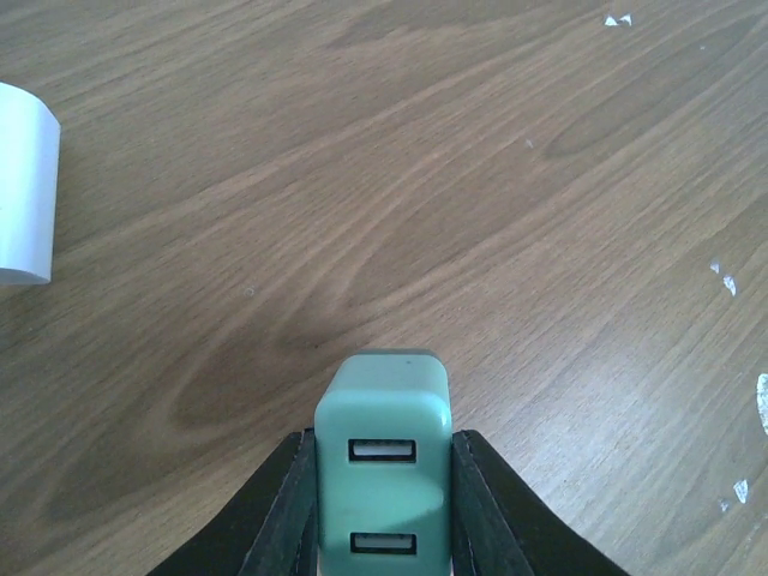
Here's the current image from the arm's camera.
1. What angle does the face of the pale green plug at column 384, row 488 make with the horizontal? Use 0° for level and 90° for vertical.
24°.
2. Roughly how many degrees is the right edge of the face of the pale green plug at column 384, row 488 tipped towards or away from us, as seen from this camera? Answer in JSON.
{"direction": "towards", "degrees": 4}
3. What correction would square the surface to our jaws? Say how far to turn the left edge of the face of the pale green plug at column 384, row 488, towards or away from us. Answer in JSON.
{"turn": "towards", "degrees": 4}
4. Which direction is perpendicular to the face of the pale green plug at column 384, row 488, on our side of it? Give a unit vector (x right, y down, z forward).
[-0.07, 0.05, -1.00]
